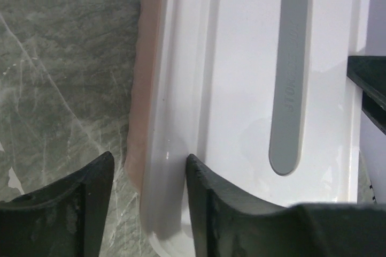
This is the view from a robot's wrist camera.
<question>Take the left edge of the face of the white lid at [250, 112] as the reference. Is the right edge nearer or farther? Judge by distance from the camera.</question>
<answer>Farther</answer>
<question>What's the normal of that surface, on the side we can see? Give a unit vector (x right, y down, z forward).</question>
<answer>[0.50, 0.01, -0.86]</answer>
